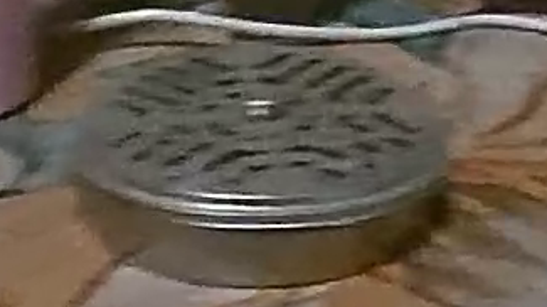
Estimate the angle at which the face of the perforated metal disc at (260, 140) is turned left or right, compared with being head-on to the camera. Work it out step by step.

Normal (right, down, forward): [0.06, -0.86, -0.51]
Result: Right by 6 degrees

